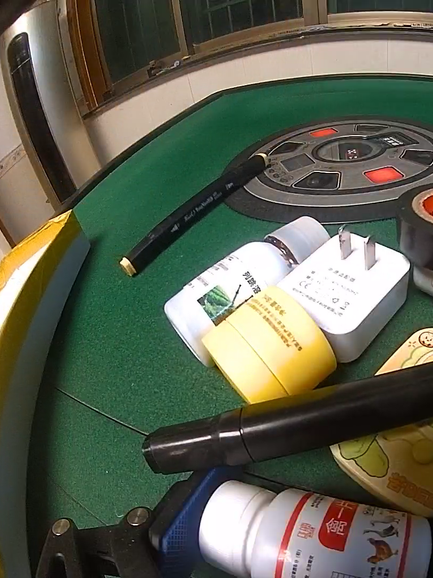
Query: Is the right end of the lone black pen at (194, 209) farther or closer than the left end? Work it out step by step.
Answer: Ends: right (270, 156); left (125, 272)
Axis, left to right (right, down, forward): [0.71, -0.68, 0.21]
Result: farther
